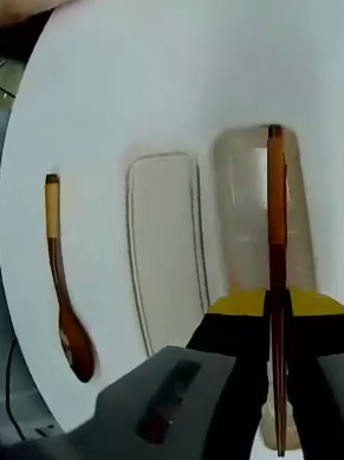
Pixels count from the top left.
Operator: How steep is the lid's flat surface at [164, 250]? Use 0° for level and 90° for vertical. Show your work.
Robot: Normal (right, down, forward): [-0.38, 0.01, -0.92]
Up: [-0.38, 0.01, -0.93]
Result: 1°.
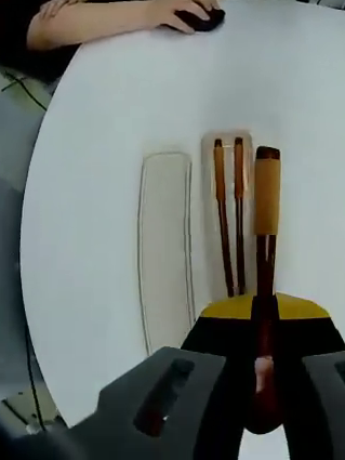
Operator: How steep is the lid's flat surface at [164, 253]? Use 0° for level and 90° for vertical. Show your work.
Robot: Normal (right, down, forward): [-0.30, -0.11, -0.95]
Up: [-0.29, -0.11, -0.95]
Result: 0°.
